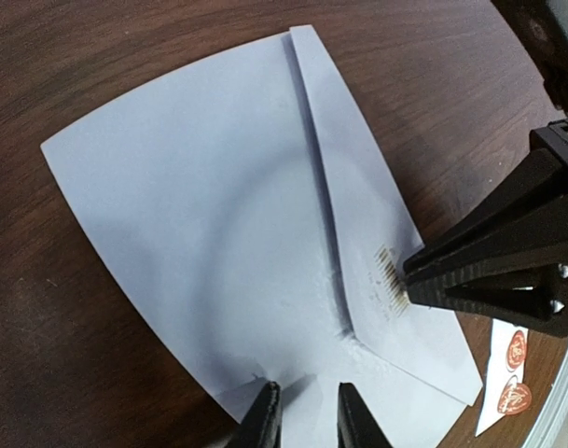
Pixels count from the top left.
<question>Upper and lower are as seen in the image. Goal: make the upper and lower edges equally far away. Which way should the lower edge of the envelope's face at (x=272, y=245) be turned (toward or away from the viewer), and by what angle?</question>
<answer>Turn it away from the viewer by 1 deg</answer>
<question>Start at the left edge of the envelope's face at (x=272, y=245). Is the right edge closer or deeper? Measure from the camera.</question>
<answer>Deeper</answer>
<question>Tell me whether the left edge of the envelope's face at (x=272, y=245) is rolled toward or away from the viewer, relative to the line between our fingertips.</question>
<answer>Toward</answer>
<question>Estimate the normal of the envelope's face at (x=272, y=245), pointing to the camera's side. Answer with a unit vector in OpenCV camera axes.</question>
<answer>x=0.41, y=-0.08, z=-0.91</answer>
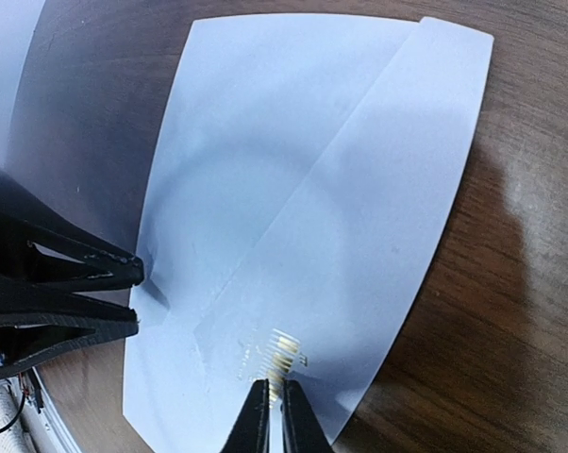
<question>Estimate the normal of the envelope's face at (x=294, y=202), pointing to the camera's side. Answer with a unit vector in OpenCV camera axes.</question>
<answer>x=-0.53, y=0.02, z=-0.85</answer>
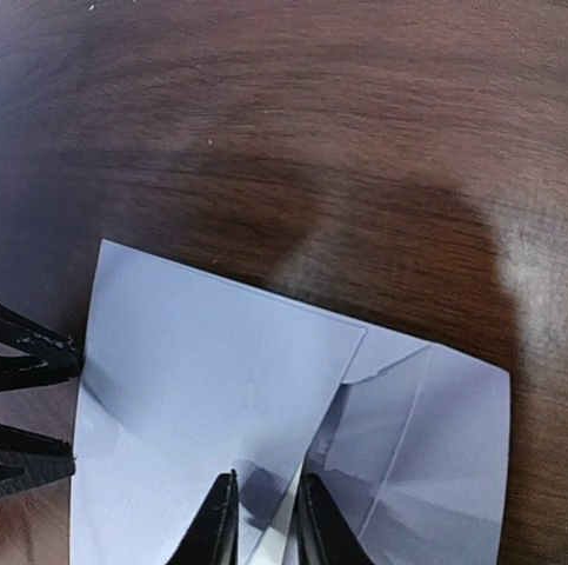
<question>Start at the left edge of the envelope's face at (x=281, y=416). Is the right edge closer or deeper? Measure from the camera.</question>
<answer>Closer</answer>
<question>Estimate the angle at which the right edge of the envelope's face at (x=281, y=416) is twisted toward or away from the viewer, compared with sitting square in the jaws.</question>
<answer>Toward by 27 deg</answer>
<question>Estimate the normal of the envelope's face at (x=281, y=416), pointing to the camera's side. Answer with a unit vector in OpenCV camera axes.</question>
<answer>x=-0.42, y=-0.04, z=-0.91</answer>
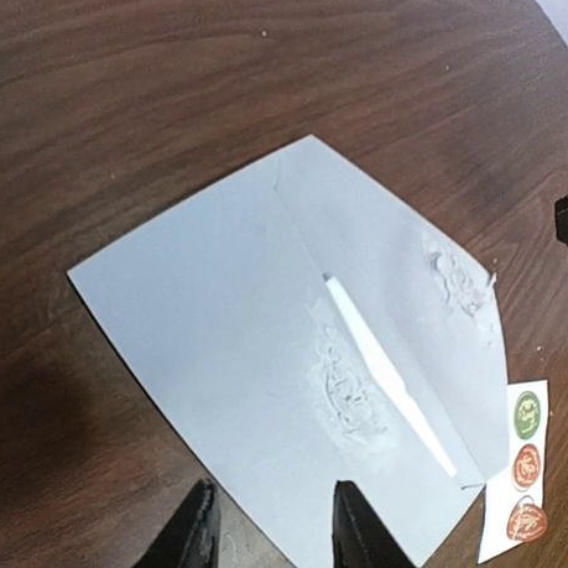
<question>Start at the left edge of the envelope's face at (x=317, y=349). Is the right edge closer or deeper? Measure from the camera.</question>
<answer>Deeper</answer>
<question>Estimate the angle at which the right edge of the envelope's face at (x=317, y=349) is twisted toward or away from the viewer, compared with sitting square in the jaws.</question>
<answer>Away by 22 deg</answer>
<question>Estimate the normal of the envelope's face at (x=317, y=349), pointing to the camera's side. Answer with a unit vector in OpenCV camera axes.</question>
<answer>x=0.40, y=-0.18, z=-0.90</answer>
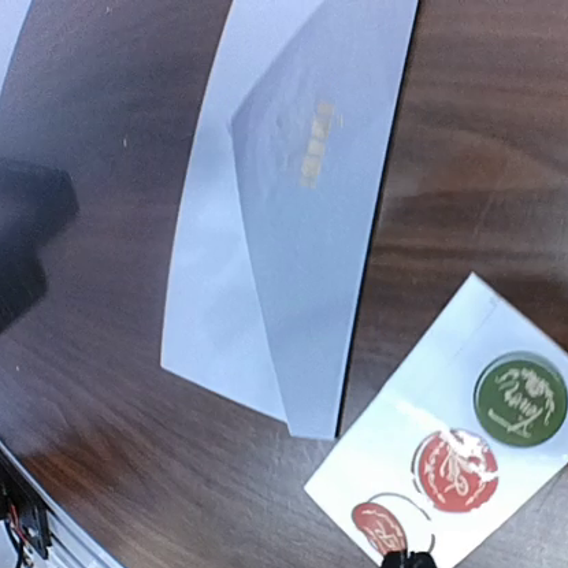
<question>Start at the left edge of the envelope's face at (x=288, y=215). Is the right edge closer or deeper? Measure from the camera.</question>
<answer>Closer</answer>
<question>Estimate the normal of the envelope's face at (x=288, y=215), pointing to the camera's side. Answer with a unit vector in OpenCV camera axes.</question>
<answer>x=-0.62, y=-0.04, z=-0.79</answer>
